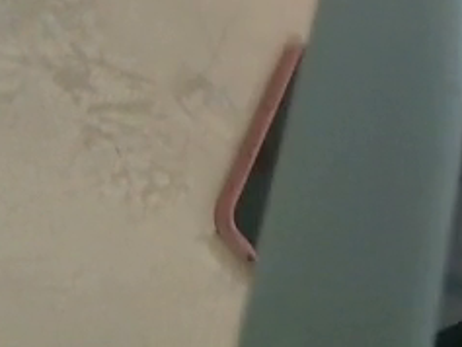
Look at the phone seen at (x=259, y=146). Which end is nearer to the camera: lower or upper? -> the lower end
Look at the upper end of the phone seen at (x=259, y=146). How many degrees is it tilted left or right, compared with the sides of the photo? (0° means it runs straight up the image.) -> 19° right
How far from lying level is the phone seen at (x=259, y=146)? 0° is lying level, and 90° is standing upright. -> 2°
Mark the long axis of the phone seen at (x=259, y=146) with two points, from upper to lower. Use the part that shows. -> (x=294, y=41) and (x=222, y=255)
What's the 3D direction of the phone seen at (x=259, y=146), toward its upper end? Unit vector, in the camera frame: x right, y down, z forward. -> x=0.25, y=-0.82, z=0.52
